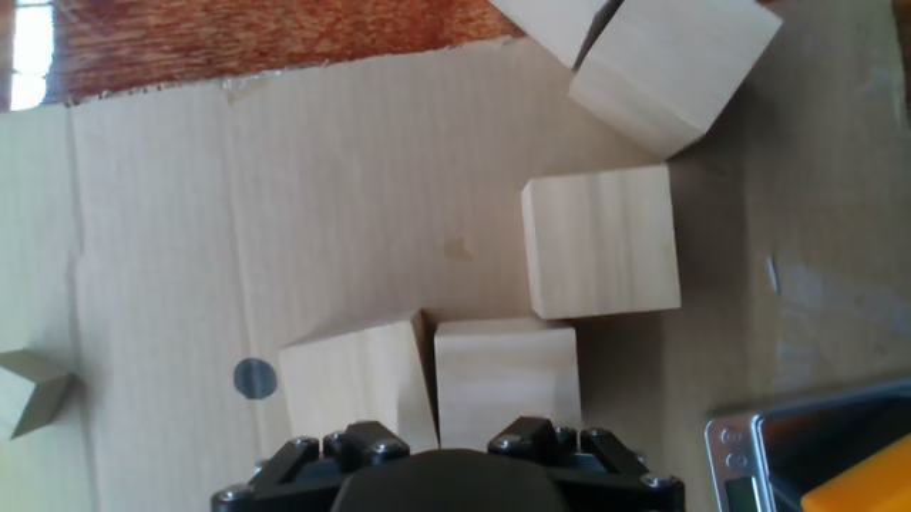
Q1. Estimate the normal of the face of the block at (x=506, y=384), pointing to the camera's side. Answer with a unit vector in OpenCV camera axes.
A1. [-0.04, 0.01, -1.00]

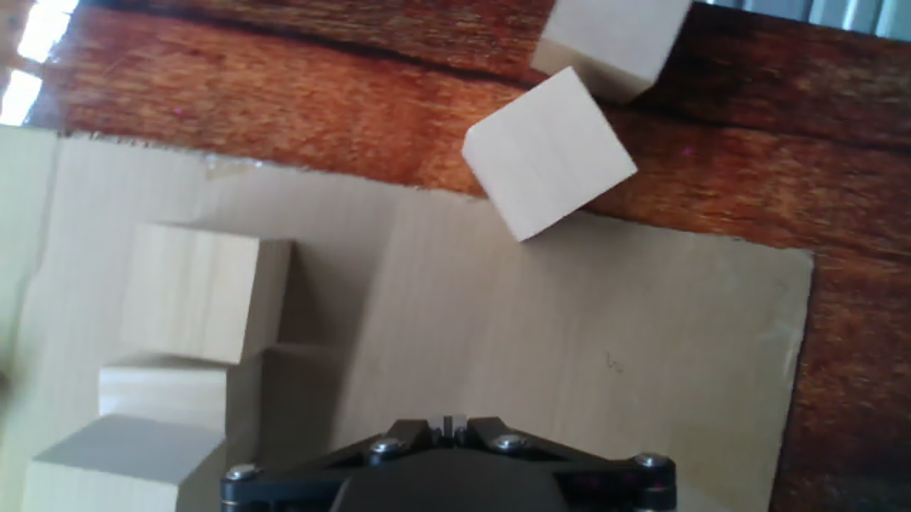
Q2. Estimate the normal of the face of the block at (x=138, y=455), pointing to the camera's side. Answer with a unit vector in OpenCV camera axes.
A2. [0.18, -0.98, -0.08]

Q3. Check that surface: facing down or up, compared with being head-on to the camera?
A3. Up

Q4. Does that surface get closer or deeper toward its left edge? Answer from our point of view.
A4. Closer

